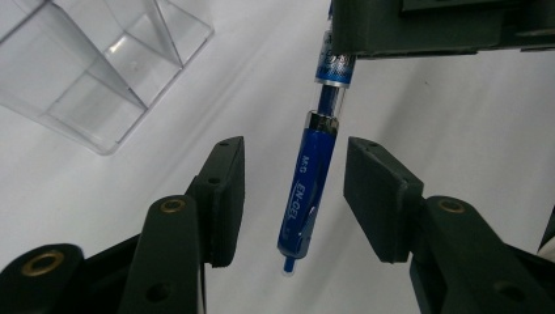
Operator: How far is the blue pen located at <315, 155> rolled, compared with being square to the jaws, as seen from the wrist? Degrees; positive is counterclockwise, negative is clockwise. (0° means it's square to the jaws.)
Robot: -11
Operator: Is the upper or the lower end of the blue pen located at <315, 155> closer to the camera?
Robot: upper
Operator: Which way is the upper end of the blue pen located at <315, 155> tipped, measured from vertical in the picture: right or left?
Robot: right
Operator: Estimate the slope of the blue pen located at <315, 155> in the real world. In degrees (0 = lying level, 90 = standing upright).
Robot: 31°
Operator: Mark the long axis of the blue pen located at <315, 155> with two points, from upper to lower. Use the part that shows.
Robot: <345, 33> and <285, 274>
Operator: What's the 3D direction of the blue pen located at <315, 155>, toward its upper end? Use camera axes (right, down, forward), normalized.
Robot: (0.20, -0.94, -0.28)
